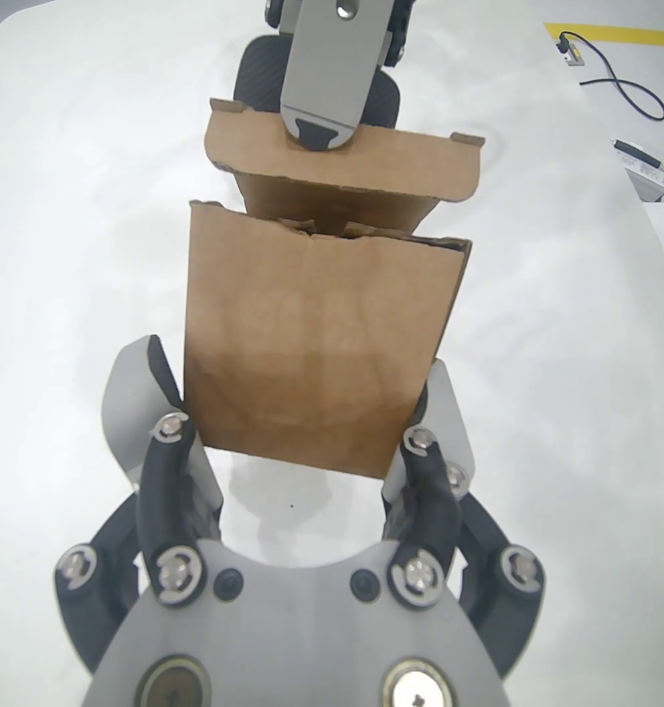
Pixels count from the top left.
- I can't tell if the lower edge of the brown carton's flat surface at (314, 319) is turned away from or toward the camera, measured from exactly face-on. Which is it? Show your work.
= Normal (right, down, forward): [0.04, 0.29, -0.96]
Result: Away from the camera
